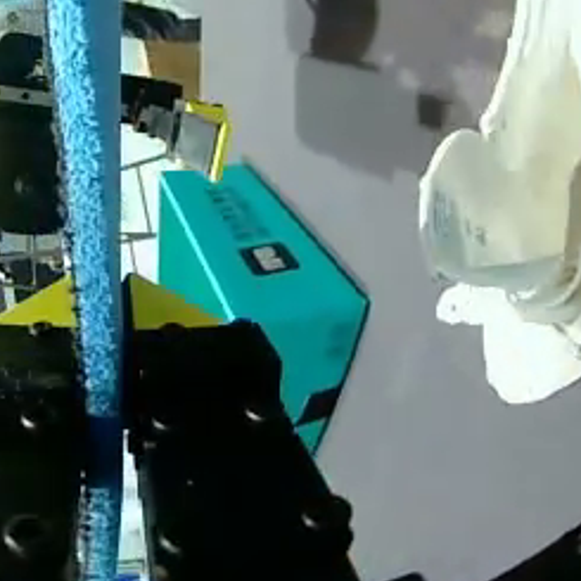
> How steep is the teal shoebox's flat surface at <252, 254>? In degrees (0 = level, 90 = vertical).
90°
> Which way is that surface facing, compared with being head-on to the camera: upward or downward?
Upward
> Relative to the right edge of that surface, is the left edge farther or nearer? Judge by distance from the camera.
Nearer
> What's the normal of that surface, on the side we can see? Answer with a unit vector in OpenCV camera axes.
x=0.13, y=-0.78, z=-0.61
